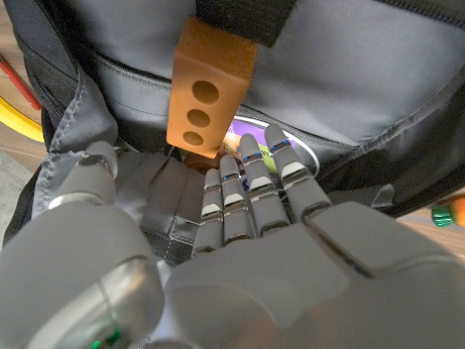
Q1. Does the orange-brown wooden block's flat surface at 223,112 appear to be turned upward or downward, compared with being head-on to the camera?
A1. down

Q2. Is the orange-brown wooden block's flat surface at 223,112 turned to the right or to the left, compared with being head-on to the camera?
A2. left

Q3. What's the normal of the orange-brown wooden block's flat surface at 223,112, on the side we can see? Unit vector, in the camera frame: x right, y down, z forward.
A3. [-0.17, 0.85, -0.49]

